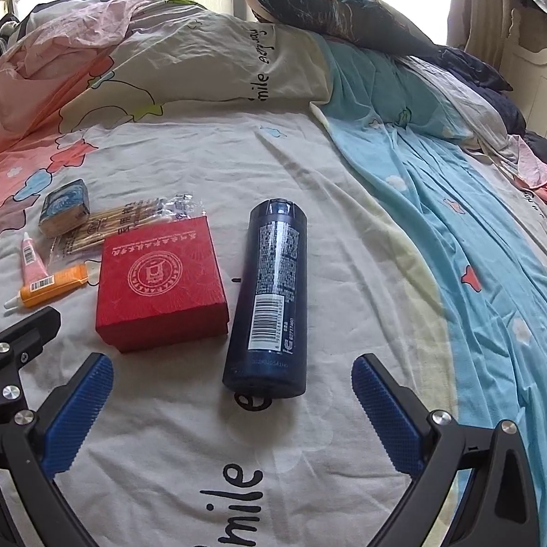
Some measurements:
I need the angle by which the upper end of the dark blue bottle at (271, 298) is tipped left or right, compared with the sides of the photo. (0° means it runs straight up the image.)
Right by 4°
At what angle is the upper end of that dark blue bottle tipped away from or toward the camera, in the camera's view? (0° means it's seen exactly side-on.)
Away by 38°
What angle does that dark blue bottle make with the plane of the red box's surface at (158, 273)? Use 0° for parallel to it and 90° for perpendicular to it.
0°
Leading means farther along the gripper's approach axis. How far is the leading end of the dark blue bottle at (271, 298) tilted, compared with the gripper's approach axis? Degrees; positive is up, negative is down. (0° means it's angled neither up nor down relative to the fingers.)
38
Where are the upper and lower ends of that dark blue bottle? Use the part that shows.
(277, 199) and (262, 397)
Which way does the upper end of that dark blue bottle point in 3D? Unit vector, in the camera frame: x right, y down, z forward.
[0.05, -0.78, 0.62]
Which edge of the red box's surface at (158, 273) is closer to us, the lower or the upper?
Lower
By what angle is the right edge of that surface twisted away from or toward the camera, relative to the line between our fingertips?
Toward by 3°
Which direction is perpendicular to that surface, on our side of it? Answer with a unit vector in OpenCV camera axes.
[0.06, -0.62, -0.78]
